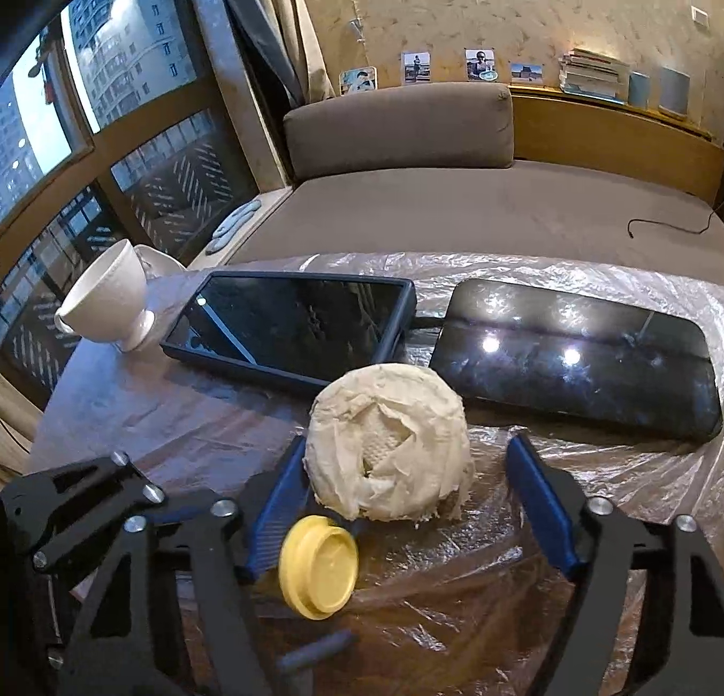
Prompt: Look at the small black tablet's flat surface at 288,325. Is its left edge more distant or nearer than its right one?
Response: More distant.

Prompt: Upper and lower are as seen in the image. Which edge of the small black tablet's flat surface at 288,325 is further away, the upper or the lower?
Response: Upper.

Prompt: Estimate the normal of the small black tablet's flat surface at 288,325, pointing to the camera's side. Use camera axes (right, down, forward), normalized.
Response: [-0.27, -0.58, -0.77]

